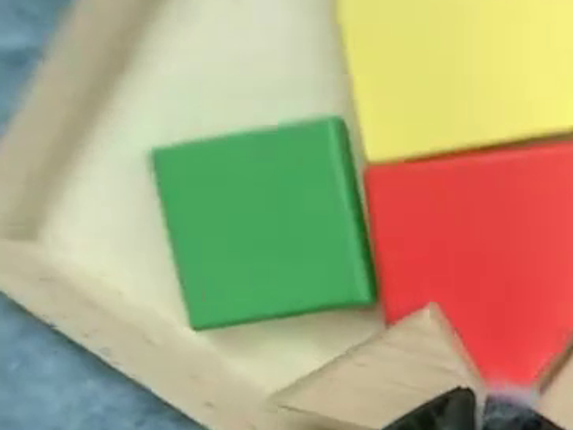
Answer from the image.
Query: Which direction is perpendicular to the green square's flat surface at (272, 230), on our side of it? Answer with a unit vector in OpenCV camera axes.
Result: [-0.38, 0.06, -0.92]
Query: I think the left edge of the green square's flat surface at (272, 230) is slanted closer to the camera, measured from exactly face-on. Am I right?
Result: no
